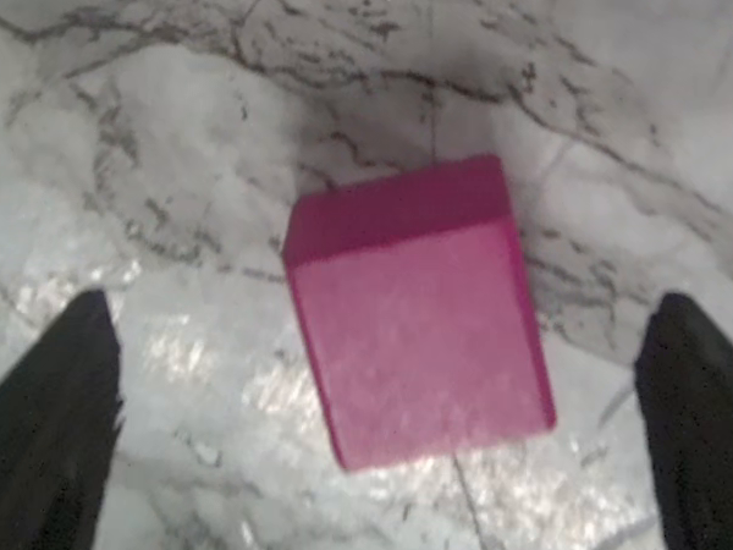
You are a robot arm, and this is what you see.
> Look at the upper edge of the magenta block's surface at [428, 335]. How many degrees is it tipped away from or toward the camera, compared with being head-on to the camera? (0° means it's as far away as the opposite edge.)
Toward by 38 deg
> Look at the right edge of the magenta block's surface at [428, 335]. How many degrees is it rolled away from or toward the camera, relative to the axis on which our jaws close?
Toward by 3 deg
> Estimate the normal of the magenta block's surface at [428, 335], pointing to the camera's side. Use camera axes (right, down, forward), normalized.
[-0.04, 0.58, -0.81]
